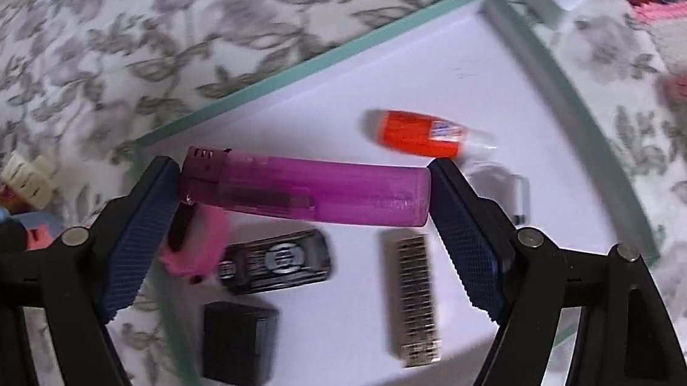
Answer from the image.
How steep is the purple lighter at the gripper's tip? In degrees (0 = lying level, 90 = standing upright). 8 degrees
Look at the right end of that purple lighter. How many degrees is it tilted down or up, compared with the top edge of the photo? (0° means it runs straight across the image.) 7 degrees down
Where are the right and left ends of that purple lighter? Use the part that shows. [429, 202] and [182, 171]
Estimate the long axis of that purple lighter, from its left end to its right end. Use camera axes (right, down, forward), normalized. [0.99, 0.11, -0.01]
